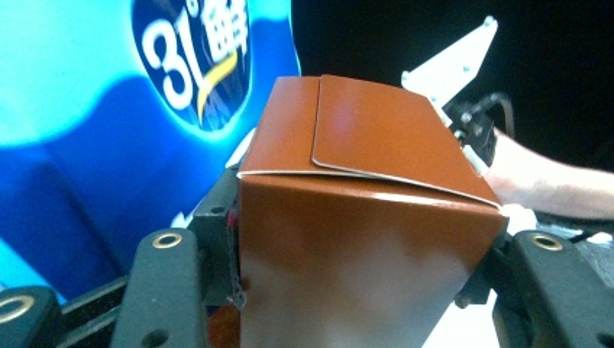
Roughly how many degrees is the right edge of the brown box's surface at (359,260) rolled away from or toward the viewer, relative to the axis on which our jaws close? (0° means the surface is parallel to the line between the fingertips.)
1° toward
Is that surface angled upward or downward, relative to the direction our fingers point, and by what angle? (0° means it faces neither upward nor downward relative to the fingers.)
14° down
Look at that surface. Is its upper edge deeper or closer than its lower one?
closer
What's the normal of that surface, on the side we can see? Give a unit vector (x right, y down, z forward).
(-0.02, 0.52, -0.86)
